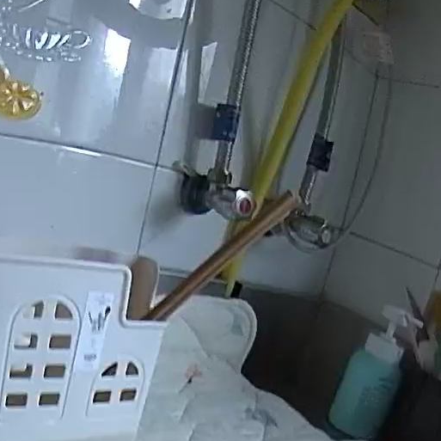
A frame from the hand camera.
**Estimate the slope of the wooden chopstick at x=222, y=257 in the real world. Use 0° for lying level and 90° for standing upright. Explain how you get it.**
Ends: right x=295, y=194; left x=150, y=322
Axis, left to right (right, down, forward): [0.72, -0.68, -0.16]
Up: [0.26, -0.97, -0.02]
Result: 58 deg

